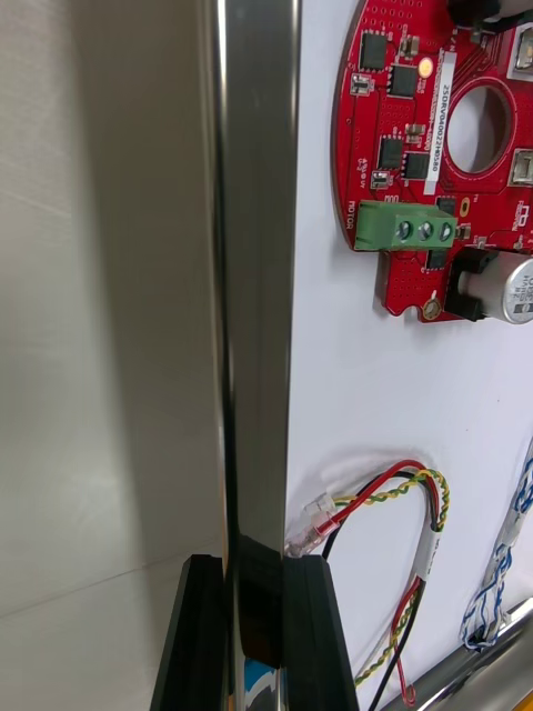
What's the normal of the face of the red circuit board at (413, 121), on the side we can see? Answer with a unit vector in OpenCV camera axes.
[0.43, 0.36, -0.83]
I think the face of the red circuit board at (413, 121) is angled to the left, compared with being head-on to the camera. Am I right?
no
